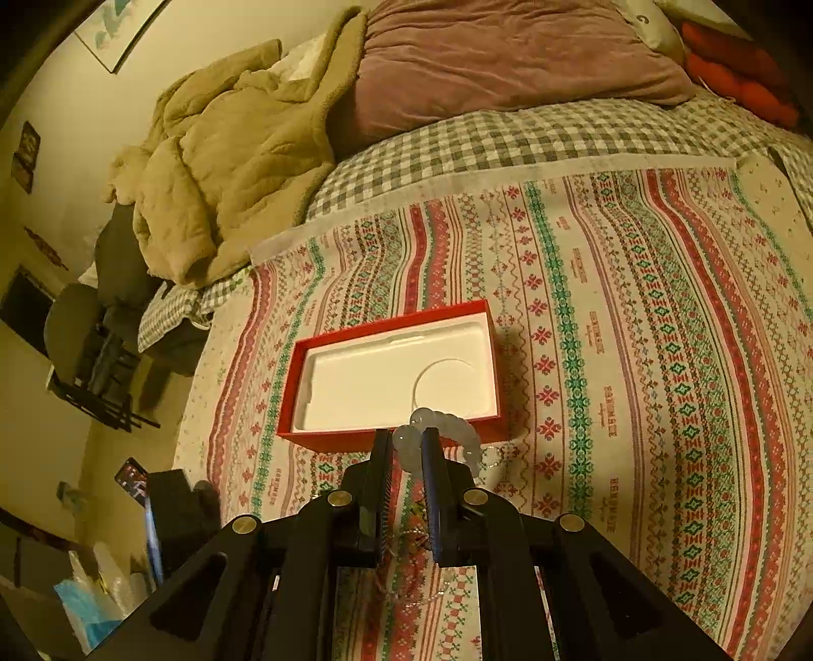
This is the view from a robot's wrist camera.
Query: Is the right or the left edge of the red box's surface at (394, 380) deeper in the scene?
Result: left
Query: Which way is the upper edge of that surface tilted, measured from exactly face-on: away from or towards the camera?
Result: away
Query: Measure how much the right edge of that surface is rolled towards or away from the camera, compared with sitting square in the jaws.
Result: towards by 24 deg
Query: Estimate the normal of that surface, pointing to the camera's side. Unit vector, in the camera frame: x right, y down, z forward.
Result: x=-0.41, y=-0.55, z=-0.73
